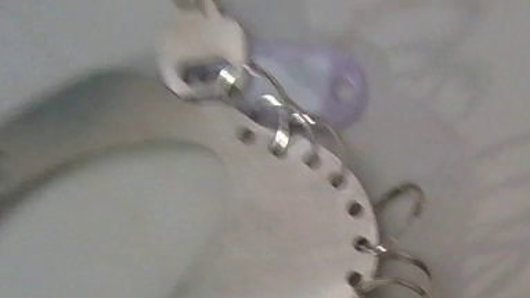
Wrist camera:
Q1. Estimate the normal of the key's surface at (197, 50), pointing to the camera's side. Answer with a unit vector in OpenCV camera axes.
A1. x=-0.32, y=-0.22, z=-0.92

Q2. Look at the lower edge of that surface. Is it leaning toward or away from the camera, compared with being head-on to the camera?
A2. toward the camera

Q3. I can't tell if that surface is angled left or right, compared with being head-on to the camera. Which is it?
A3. left

